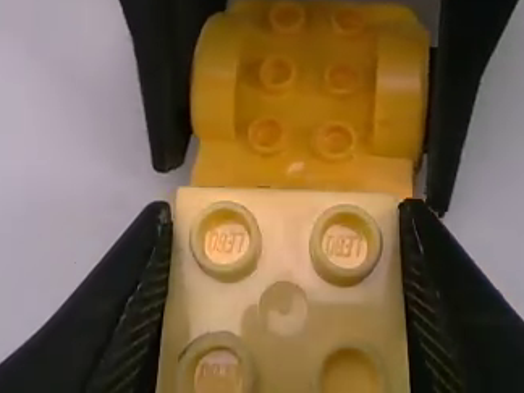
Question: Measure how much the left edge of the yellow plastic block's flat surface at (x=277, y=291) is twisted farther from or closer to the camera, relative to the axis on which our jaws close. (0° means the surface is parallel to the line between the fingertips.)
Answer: 3 deg farther.

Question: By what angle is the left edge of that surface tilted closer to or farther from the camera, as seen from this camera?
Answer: 3 deg farther.

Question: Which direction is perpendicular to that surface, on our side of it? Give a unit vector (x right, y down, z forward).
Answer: [-0.07, -0.25, -0.97]

